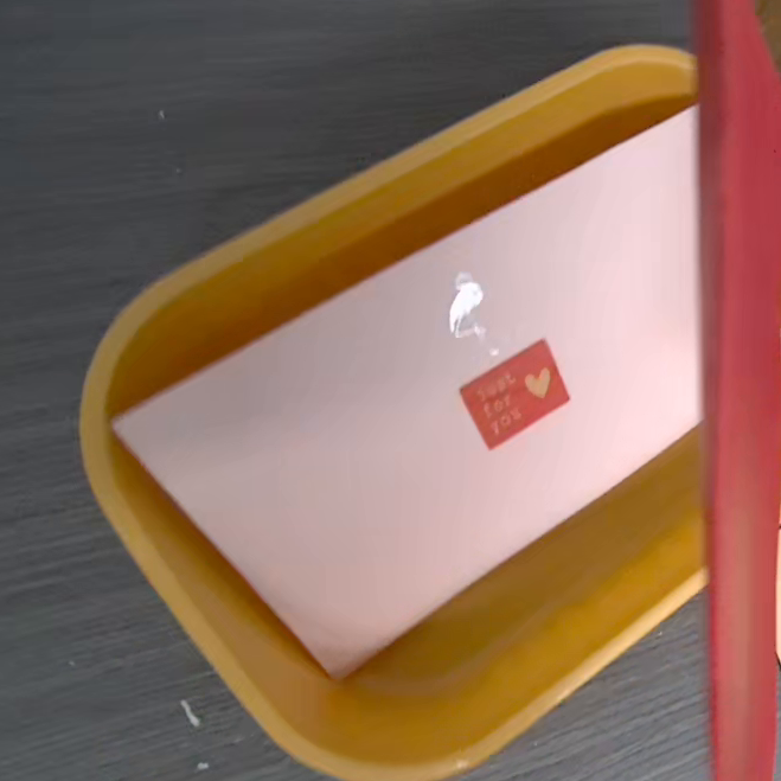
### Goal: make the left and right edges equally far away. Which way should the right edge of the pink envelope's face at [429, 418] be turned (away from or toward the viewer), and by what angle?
Turn it toward the viewer by 14 degrees

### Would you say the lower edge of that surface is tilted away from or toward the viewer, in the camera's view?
Away from the viewer

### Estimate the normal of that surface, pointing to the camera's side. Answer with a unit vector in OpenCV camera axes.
x=0.20, y=0.14, z=-0.97

